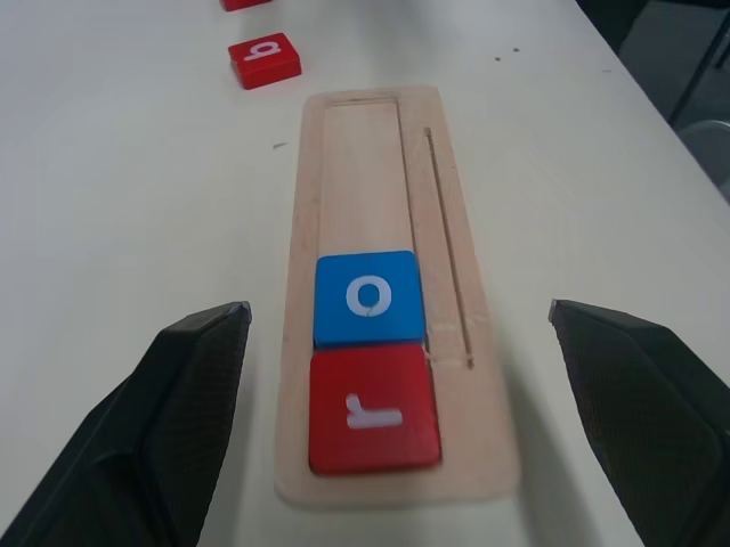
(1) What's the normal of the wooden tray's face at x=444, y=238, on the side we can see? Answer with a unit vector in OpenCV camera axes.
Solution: x=-0.06, y=-0.59, z=-0.81
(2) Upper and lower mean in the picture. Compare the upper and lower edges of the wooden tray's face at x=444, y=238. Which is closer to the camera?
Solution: The lower edge.
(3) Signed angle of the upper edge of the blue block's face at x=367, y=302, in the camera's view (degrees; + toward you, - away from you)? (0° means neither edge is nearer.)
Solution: -32
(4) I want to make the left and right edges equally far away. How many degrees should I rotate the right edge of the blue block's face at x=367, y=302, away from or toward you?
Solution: Turn it 2 degrees away from me.
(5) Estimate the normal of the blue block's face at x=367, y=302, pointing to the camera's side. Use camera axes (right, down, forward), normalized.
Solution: x=-0.04, y=-0.58, z=-0.81
